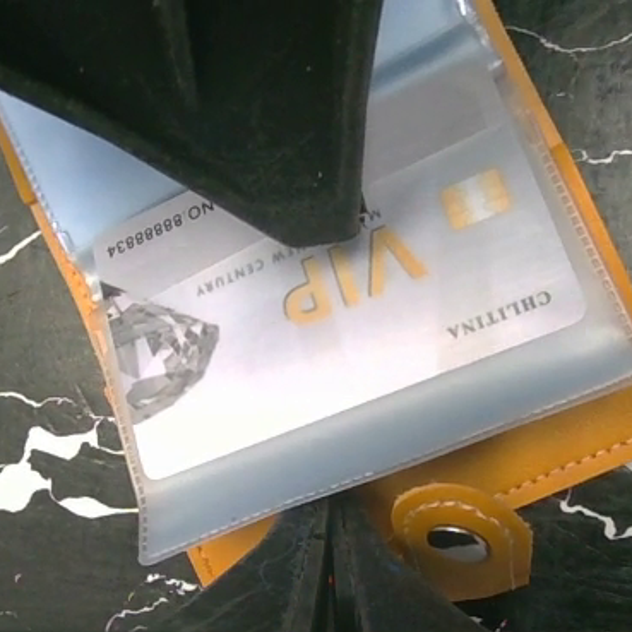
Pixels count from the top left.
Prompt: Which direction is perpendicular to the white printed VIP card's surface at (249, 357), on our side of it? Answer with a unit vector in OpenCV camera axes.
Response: (-0.37, -0.16, -0.92)

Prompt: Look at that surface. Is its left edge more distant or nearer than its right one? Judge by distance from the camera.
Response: More distant.

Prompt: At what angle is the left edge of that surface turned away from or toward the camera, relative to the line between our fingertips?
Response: Away from the camera by 20°.

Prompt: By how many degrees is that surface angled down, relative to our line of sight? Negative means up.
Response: -7

